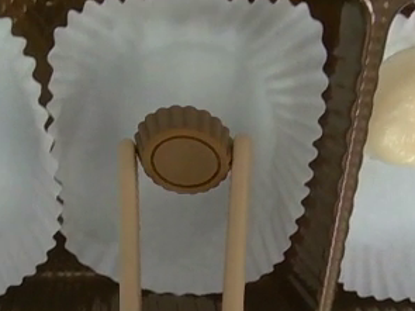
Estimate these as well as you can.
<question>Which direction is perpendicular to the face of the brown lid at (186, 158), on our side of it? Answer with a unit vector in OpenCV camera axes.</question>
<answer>x=-0.01, y=0.32, z=-0.95</answer>
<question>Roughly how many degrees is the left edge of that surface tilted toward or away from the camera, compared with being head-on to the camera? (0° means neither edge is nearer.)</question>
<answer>Away by 2°.</answer>
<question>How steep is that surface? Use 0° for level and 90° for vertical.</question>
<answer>11°.</answer>
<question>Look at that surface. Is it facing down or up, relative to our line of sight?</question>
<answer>Down.</answer>
